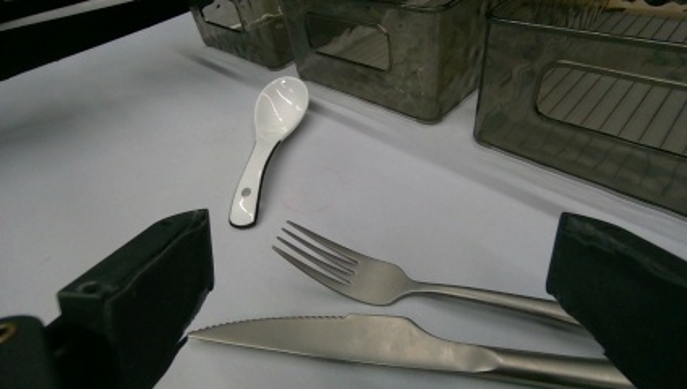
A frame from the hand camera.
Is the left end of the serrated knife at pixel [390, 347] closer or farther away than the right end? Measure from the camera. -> farther away
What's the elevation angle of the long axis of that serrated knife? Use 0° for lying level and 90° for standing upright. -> 1°
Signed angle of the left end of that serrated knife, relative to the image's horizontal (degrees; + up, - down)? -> 7
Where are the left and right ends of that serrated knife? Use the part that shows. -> [193, 322] and [630, 375]
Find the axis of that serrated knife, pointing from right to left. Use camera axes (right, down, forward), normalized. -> (-0.97, -0.01, 0.25)
